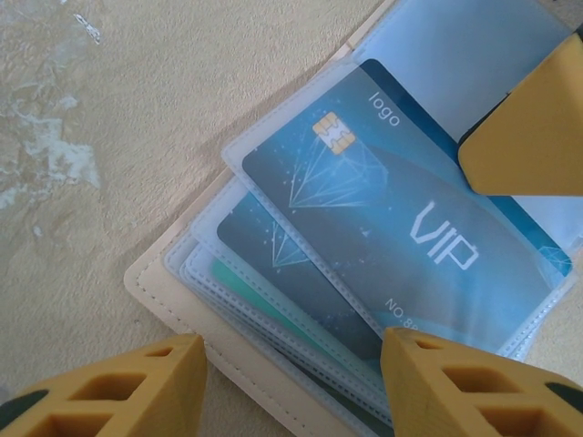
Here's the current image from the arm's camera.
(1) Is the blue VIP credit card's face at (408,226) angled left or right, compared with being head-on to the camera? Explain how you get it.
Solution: Normal (right, down, forward): [0.12, -0.12, -0.99]
Result: right
